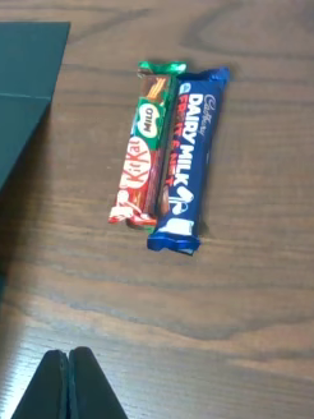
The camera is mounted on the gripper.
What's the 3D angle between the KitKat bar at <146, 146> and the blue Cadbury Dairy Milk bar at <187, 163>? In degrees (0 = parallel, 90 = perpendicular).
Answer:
2°
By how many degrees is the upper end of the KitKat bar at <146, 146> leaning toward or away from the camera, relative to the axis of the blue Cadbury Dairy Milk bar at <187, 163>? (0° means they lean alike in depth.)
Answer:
toward by 2°
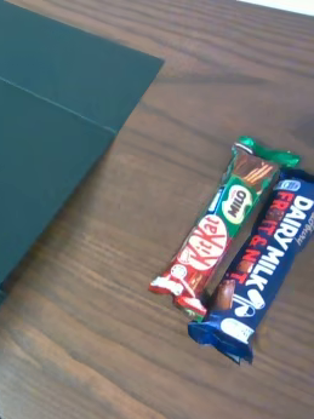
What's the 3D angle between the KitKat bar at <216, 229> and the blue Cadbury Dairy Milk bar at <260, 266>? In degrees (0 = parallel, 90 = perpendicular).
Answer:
4°
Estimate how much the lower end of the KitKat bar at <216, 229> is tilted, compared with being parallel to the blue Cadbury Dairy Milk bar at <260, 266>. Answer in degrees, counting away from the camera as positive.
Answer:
0
